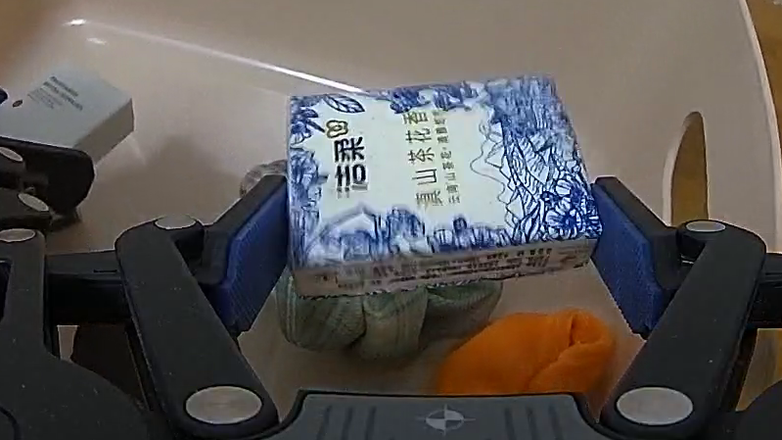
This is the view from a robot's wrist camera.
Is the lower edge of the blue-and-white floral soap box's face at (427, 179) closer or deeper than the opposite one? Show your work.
Normal (right, down, forward): [-0.04, -0.50, -0.87]
Result: closer
